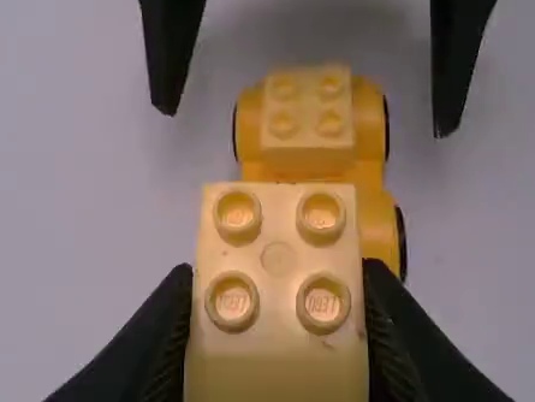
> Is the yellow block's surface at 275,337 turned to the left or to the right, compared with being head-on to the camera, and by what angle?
left by 3 degrees
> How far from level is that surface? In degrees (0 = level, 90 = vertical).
8 degrees
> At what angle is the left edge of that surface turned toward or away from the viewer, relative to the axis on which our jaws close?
away by 3 degrees
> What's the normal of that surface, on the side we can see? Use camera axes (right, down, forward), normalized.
(-0.07, -0.33, -0.94)
